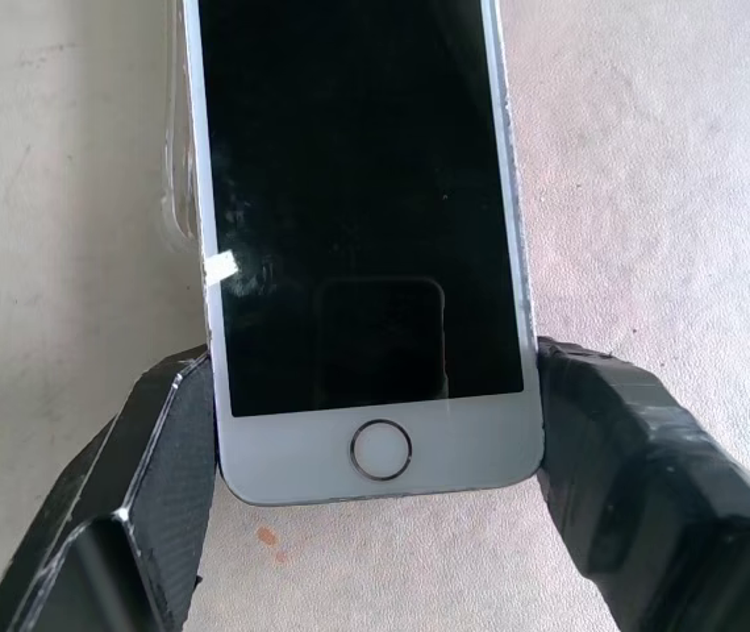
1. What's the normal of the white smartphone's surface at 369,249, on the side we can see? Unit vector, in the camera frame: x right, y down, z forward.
(0.08, -0.05, -1.00)
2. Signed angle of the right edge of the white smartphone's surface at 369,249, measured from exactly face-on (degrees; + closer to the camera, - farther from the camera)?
-4
